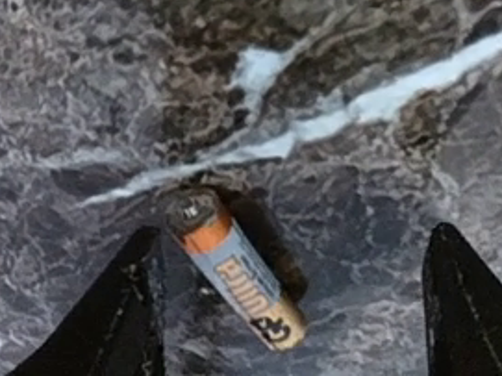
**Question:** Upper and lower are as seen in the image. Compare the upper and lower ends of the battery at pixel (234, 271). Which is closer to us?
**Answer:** upper

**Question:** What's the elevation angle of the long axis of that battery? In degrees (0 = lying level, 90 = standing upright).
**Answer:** 3 degrees

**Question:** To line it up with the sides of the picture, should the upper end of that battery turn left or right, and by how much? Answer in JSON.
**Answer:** {"turn": "right", "degrees": 38}

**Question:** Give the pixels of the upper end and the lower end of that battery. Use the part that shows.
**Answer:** (176, 194) and (296, 346)

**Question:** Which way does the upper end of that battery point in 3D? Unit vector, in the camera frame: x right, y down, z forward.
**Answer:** (-0.41, -0.66, -0.62)

